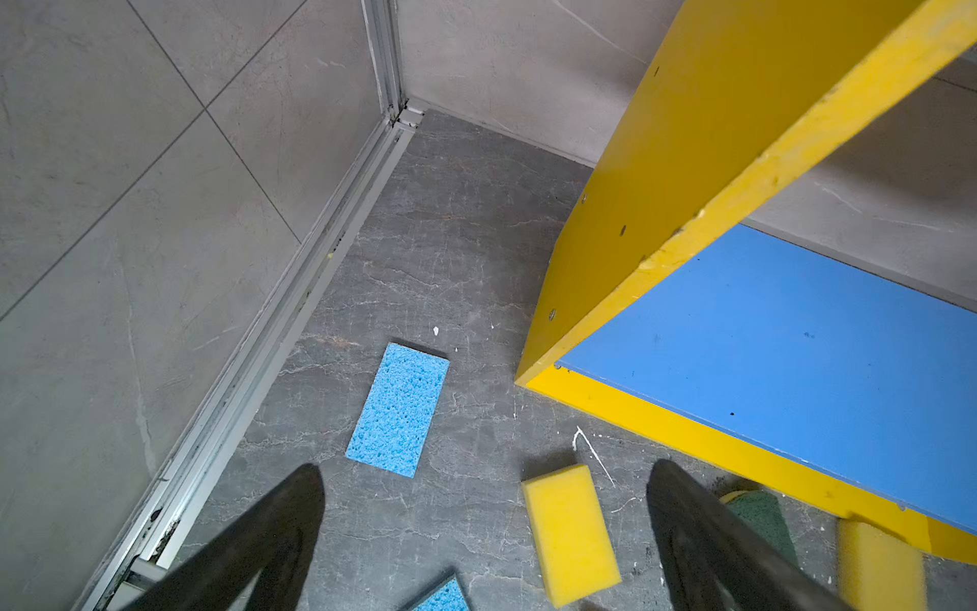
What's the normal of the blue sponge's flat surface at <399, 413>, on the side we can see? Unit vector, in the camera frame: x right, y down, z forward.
x=0.10, y=-0.36, z=-0.93
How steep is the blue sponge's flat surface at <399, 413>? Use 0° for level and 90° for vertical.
0°
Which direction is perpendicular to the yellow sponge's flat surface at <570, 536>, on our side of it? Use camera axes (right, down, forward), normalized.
x=0.10, y=-0.36, z=-0.93
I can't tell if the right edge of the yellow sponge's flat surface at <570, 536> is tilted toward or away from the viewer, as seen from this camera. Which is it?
away
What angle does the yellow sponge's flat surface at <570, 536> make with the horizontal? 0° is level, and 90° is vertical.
0°
